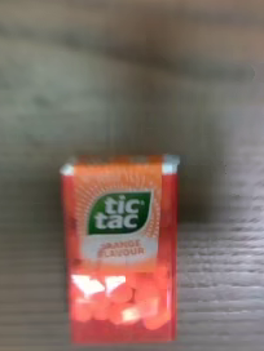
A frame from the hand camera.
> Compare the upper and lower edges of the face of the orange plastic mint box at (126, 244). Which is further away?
lower
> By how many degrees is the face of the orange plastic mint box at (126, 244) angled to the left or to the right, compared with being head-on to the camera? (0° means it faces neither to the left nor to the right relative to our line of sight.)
2° right
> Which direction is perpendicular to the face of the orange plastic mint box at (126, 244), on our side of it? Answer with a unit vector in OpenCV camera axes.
(0.05, 0.28, -0.96)
